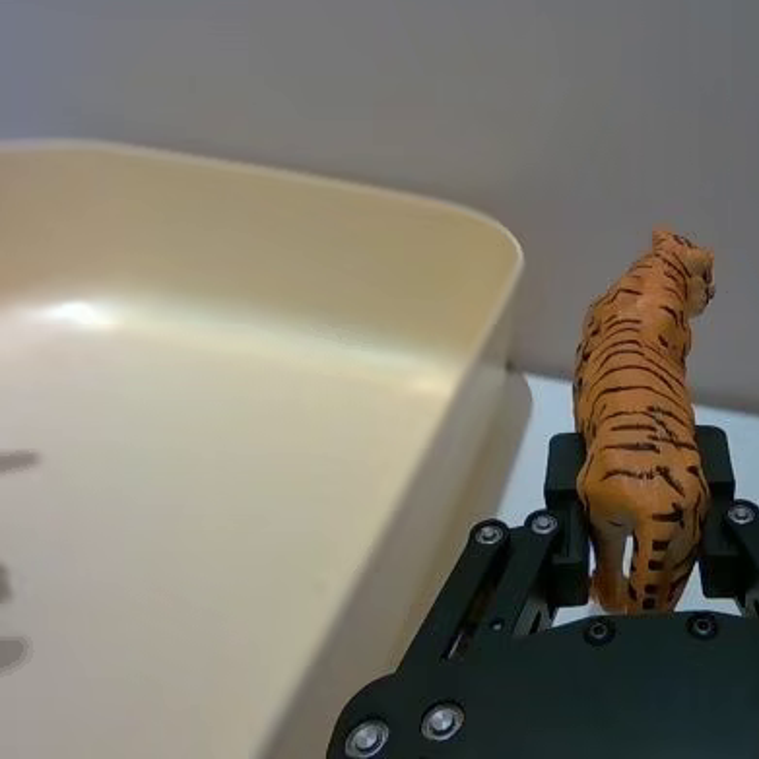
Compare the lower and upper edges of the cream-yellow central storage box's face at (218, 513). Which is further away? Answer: the upper edge
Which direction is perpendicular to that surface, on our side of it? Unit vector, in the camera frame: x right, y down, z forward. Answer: [-0.02, -0.76, -0.65]
